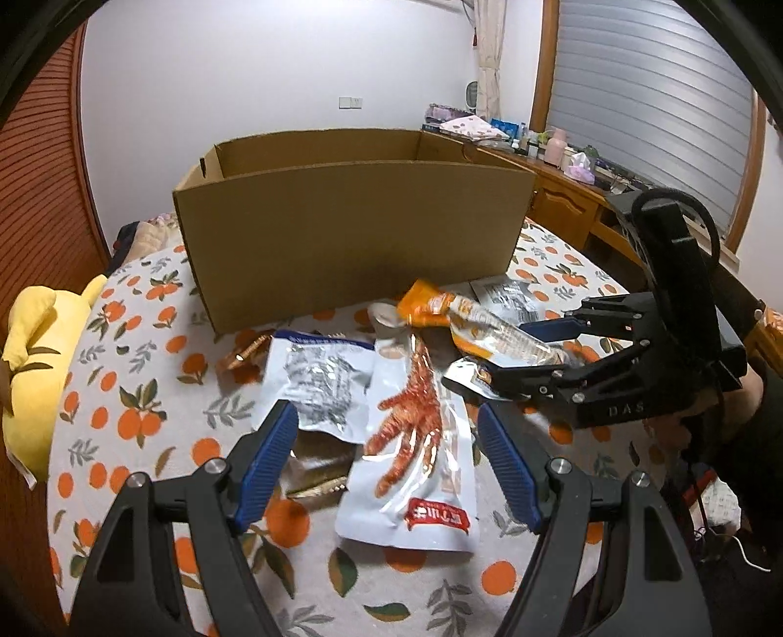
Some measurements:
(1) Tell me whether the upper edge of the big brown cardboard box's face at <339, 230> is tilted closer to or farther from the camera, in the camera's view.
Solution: closer to the camera
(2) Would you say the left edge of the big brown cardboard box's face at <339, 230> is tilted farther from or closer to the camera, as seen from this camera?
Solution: closer to the camera
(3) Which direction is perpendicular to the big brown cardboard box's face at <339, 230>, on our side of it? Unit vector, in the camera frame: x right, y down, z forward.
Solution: x=0.41, y=0.65, z=-0.63
